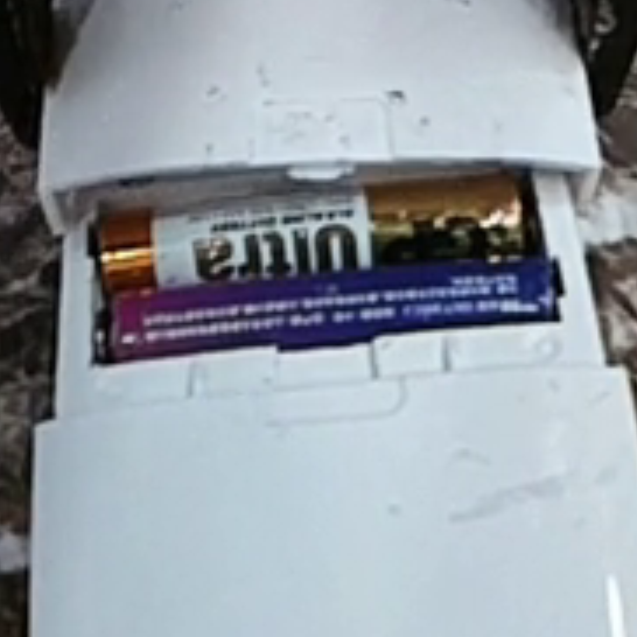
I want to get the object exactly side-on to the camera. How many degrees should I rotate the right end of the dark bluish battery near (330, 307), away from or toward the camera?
turn it 1 deg toward the camera

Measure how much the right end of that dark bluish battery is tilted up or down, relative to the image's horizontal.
6 deg up

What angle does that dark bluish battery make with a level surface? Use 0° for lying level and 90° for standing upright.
0 deg

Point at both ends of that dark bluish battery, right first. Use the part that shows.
(557, 289) and (104, 336)

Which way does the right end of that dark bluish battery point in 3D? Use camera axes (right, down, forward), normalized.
x=0.99, y=-0.10, z=0.01

